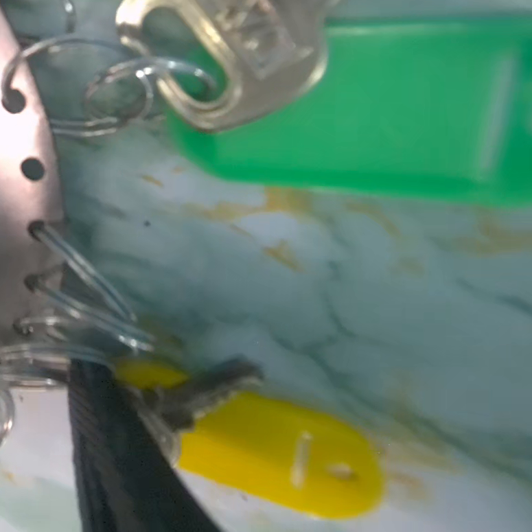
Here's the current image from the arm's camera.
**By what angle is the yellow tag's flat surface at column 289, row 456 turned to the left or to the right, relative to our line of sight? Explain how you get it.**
Normal (right, down, forward): x=0.05, y=0.55, z=-0.83
Result: 0°

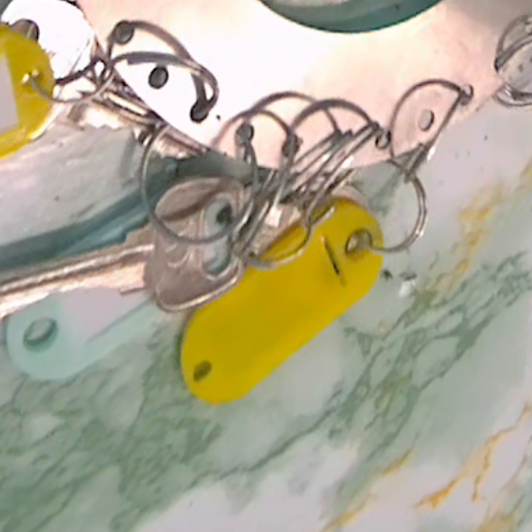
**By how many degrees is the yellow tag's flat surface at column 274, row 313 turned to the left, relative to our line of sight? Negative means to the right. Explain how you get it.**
Normal (right, down, forward): x=0.33, y=0.37, z=-0.87
Result: -22

